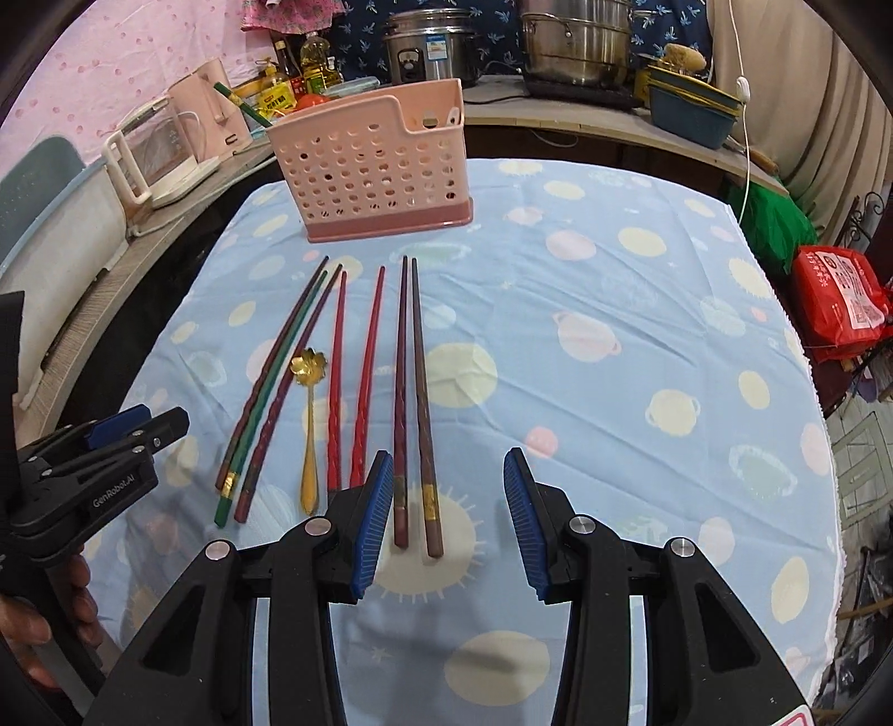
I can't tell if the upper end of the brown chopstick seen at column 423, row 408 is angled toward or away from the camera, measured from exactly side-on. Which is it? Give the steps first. Ends: upper column 414, row 258; lower column 435, row 557
Axis, lower to upper (right, down, forward): [-0.10, -0.79, 0.61]
Result: Away from the camera.
